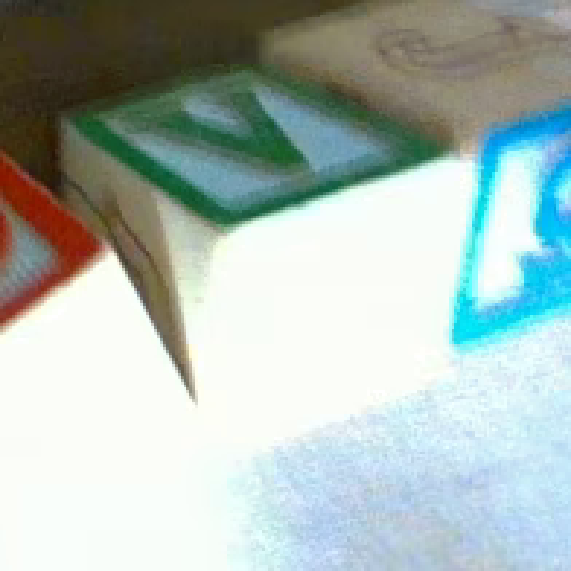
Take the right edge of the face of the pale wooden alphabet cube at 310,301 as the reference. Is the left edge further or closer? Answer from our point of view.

closer

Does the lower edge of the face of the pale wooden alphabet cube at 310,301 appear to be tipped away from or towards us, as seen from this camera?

away

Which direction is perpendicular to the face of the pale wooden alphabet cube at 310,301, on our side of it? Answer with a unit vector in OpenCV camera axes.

x=0.61, y=0.50, z=-0.61

